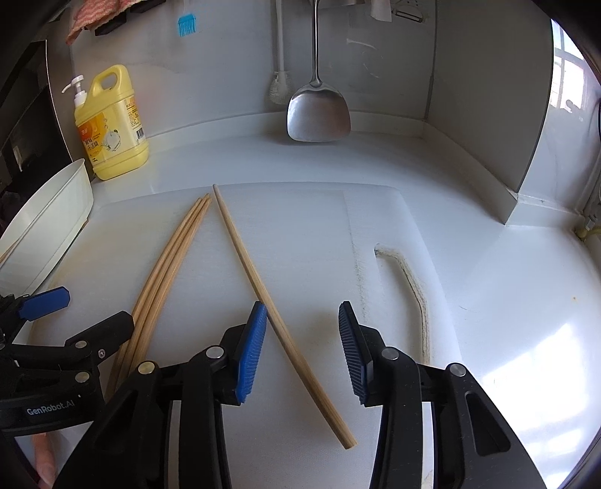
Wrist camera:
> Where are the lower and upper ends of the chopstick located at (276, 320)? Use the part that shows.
(352, 447) and (213, 185)
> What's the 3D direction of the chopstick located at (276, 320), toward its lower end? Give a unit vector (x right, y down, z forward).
[0.47, 0.64, -0.61]
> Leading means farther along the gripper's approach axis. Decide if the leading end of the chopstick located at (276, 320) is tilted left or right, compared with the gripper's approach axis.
Left.
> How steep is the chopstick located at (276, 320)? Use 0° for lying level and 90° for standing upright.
1°.
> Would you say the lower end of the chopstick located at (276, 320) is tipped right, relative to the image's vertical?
Yes.
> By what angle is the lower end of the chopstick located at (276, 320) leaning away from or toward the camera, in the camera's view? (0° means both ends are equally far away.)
Toward by 39°.
